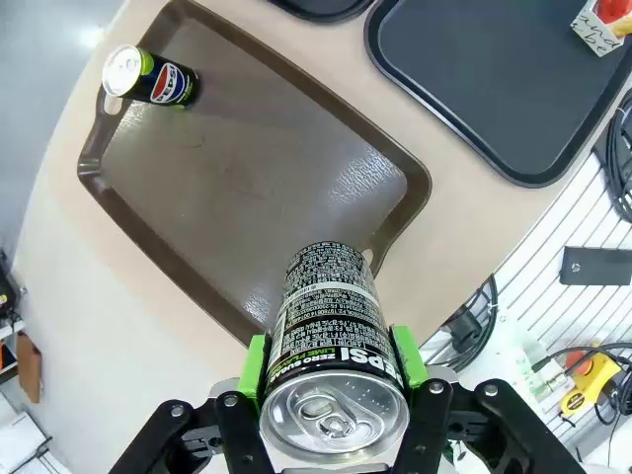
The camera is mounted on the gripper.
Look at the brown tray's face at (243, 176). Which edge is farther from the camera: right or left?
The left edge.
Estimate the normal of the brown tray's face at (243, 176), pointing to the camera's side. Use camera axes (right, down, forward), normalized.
(-0.21, 0.19, -0.96)
